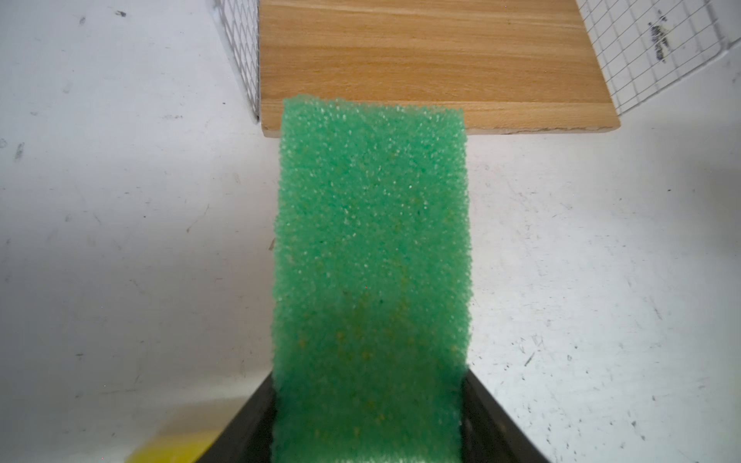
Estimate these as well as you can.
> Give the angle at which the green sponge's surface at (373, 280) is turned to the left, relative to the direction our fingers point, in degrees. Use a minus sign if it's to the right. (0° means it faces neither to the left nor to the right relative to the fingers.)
-10
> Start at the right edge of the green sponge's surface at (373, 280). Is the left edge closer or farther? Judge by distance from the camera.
closer
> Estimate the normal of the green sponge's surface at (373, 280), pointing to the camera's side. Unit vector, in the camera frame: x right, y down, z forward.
x=0.16, y=-0.15, z=-0.98
